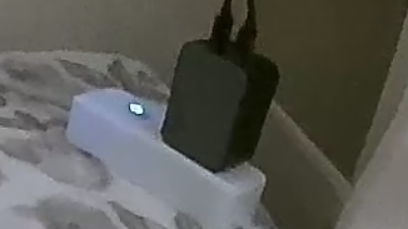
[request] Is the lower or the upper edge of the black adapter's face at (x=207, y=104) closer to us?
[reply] the upper edge
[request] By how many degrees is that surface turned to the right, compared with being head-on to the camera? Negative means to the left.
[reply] -30
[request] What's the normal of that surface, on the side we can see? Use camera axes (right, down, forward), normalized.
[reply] (-0.50, 0.18, -0.85)
